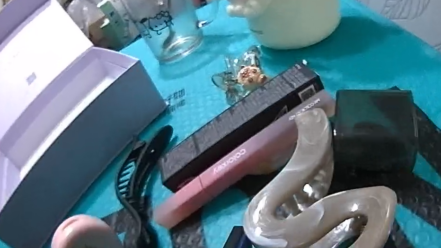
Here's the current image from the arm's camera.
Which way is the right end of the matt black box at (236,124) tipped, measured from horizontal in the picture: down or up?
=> Up
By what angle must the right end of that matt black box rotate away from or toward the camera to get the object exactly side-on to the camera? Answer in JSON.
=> {"turn": "away", "degrees": 4}
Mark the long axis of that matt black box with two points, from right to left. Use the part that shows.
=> (315,71) and (161,181)
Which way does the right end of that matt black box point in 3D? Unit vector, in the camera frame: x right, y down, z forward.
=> x=0.81, y=-0.58, z=-0.10
